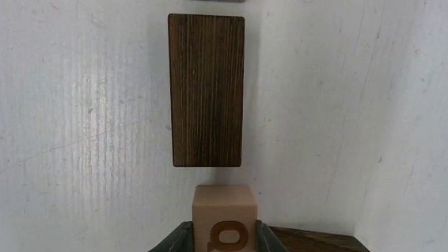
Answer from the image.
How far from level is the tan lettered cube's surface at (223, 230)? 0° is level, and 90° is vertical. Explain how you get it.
Normal (right, down, forward): x=0.06, y=0.08, z=-1.00
Up: x=0.05, y=0.08, z=-1.00
Result: 0 deg
